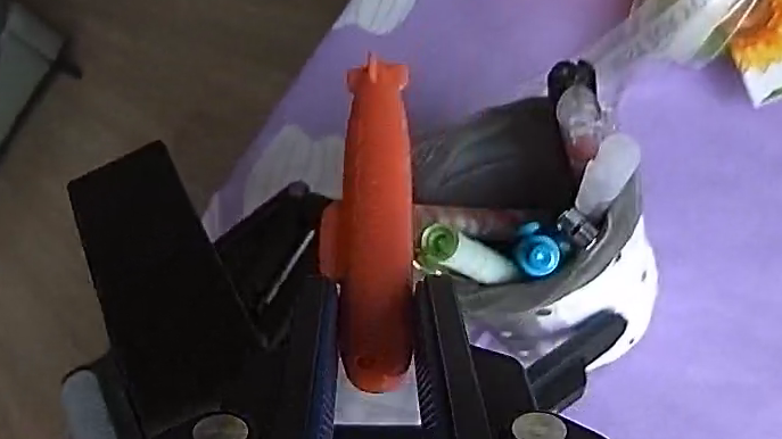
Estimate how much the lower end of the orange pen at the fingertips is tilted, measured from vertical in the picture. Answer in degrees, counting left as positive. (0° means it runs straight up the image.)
1
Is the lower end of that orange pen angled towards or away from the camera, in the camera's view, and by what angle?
33 degrees towards.
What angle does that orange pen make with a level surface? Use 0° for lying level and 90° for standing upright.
5 degrees.
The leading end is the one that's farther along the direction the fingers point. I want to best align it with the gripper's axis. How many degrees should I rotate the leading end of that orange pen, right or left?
Turn it 1 degree left.
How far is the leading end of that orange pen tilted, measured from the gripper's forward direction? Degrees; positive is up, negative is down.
36
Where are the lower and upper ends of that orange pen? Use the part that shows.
(371, 391) and (378, 55)
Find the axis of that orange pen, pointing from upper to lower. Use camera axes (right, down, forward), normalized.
x=-0.01, y=0.86, z=-0.51
